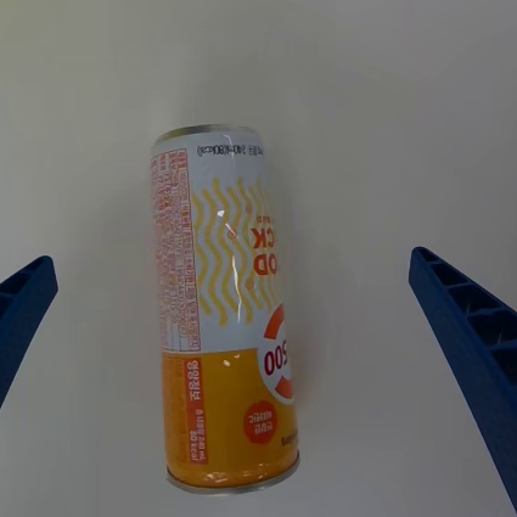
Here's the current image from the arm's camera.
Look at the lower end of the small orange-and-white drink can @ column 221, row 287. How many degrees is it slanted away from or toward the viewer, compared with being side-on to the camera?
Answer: 3° away.
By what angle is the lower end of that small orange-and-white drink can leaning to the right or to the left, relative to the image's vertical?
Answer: 6° right.
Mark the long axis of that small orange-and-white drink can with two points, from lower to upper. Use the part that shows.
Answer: column 241, row 488 and column 205, row 124
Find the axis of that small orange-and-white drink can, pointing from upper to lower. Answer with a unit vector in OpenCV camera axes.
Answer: [0.12, 0.99, 0.01]
